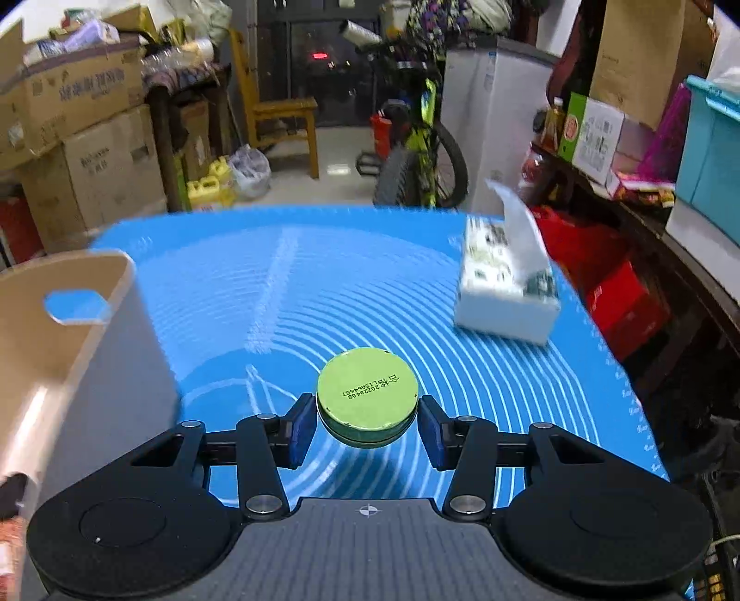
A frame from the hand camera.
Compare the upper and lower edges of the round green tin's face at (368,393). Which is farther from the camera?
the upper edge

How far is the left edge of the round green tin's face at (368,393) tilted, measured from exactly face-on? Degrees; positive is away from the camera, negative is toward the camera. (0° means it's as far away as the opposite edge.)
-1

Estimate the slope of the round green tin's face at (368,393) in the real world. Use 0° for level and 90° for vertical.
1°

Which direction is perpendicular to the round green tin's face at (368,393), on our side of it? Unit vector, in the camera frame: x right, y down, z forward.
[0.02, -0.77, -0.63]

